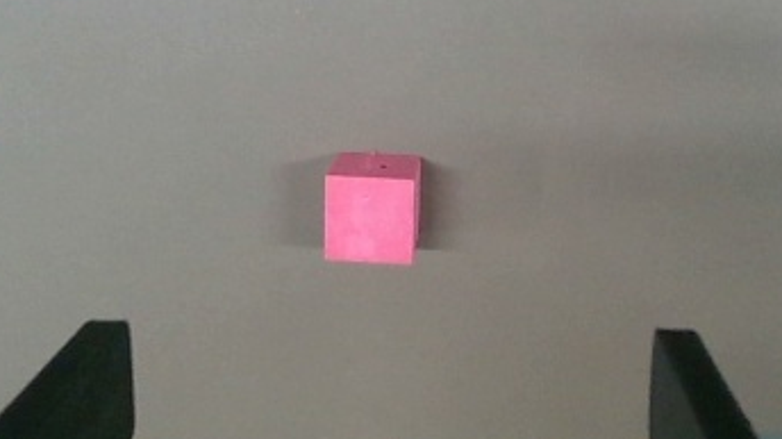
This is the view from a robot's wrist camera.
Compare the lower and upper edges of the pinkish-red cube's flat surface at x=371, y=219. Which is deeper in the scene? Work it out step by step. Normal (right, down, forward): x=-0.13, y=0.30, z=-0.94
Result: Lower.
